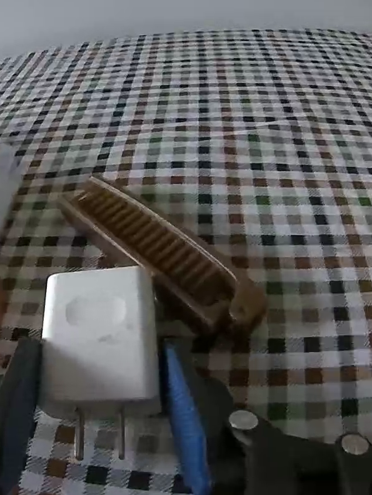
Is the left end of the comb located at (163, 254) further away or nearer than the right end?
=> Further away
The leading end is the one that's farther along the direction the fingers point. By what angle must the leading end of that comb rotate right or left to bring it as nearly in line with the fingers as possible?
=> Turn it 43 degrees right
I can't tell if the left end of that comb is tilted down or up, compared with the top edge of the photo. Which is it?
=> Up
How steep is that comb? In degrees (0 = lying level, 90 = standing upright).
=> 2 degrees
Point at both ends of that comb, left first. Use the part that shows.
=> (69, 186) and (256, 323)
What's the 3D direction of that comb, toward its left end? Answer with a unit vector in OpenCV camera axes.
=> [-0.75, -0.52, 0.41]
